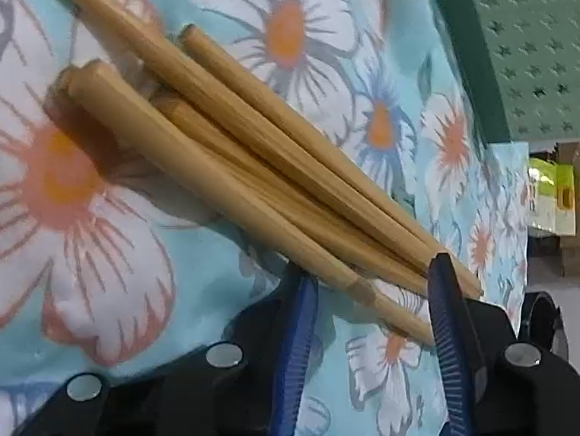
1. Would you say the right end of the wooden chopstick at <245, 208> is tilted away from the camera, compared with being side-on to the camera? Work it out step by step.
Ends: right <435, 337>; left <69, 64>
Axis, left to right (right, down, forward): (0.54, 0.42, 0.73)
Result: yes
